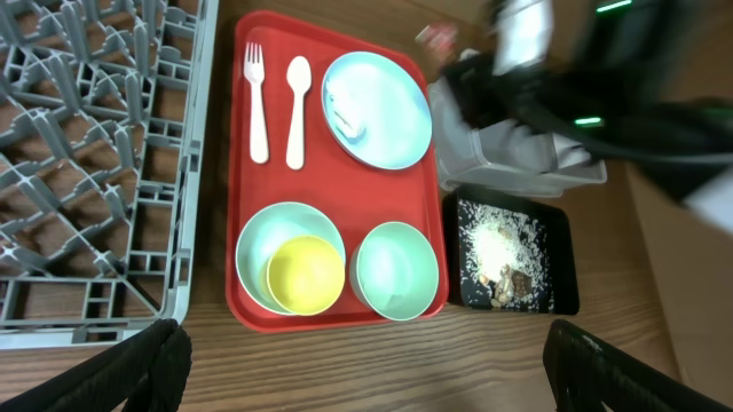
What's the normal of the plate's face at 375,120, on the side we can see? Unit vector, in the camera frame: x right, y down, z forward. (0.48, -0.24, -0.85)
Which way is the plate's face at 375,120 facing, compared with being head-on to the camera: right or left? Right
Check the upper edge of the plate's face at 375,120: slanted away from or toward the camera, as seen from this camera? Away from the camera
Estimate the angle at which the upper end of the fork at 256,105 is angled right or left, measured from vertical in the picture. 3 degrees left
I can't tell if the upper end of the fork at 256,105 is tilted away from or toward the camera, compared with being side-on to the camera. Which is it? Away from the camera
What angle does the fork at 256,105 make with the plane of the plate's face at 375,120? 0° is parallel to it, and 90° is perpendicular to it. 1 degree
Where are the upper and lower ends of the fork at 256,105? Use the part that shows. 253,43 and 260,163
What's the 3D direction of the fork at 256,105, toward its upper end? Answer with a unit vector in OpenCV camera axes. (-0.12, -0.97, 0.22)
